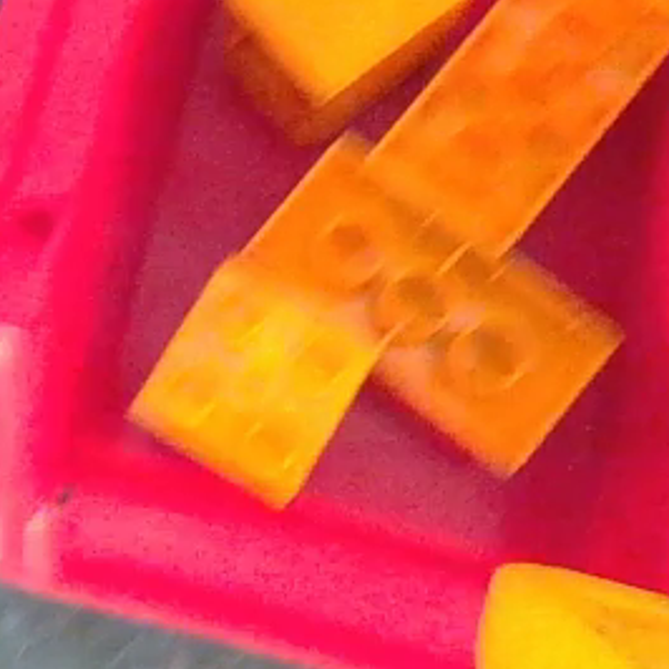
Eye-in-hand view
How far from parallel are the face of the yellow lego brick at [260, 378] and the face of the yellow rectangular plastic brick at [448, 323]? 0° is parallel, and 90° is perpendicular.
7 deg
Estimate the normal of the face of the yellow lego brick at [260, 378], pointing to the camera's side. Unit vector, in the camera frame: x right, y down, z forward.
x=0.15, y=-0.04, z=-0.99
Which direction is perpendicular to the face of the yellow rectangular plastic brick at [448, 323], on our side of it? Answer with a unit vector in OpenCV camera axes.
x=0.13, y=-0.16, z=-0.98
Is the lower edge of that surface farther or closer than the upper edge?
closer
